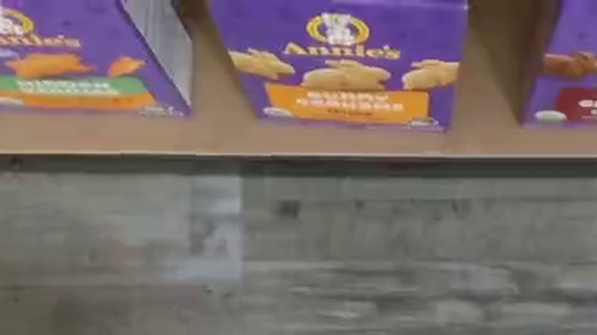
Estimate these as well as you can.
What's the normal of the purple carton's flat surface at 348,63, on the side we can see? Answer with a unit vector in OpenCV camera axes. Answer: (-0.06, 0.96, -0.27)
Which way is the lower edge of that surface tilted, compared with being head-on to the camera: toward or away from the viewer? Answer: Away from the viewer
